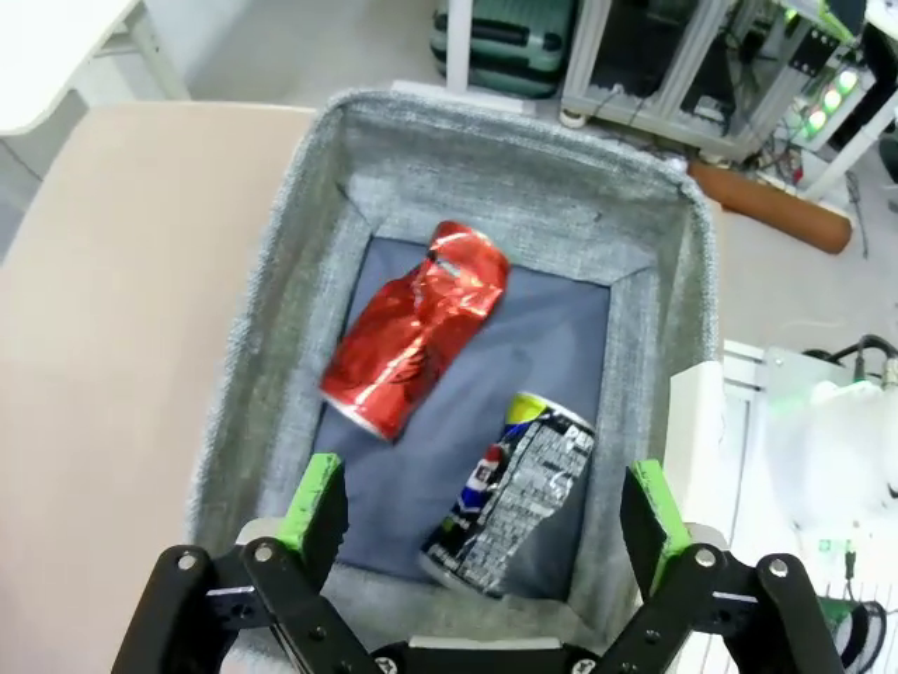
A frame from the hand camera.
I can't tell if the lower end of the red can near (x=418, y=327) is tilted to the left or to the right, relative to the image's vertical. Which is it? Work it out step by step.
Ends: lower (x=346, y=414); upper (x=490, y=240)
Result: left
